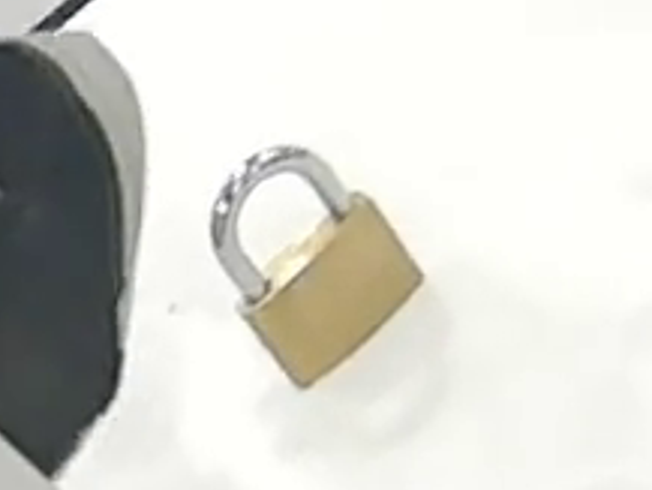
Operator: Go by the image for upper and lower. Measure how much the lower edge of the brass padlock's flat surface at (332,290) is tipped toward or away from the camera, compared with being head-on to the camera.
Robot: 14° away.
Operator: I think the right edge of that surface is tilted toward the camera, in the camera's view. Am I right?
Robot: No.
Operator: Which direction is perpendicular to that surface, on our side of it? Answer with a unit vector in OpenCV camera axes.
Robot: (0.44, 0.19, -0.88)
